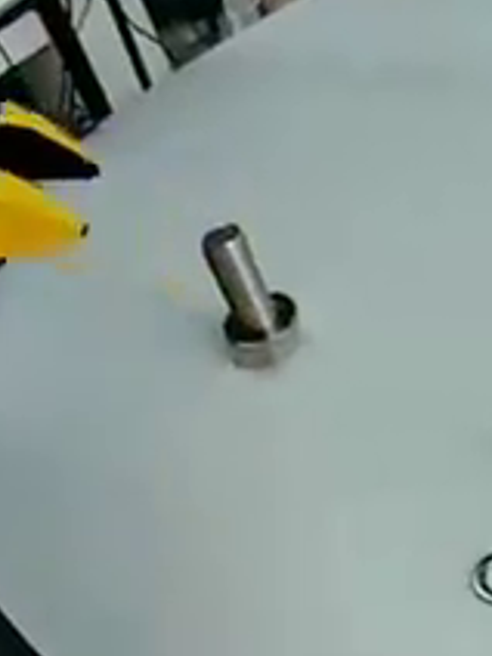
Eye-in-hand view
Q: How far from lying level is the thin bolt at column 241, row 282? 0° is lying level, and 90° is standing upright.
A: 87 deg
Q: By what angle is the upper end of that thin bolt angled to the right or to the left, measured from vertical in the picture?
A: 25 deg to the left
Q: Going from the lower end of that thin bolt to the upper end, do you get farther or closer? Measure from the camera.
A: closer
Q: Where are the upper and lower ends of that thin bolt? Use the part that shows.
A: column 216, row 228 and column 267, row 337
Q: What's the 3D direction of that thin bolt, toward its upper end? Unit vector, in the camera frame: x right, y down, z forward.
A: [-0.37, -0.73, -0.58]
